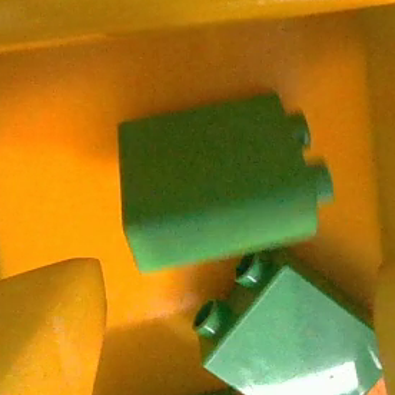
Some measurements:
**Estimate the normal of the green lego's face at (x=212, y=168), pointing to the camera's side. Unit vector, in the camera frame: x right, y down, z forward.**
(-0.16, -0.69, -0.71)

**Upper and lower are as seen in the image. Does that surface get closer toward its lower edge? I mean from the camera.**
yes

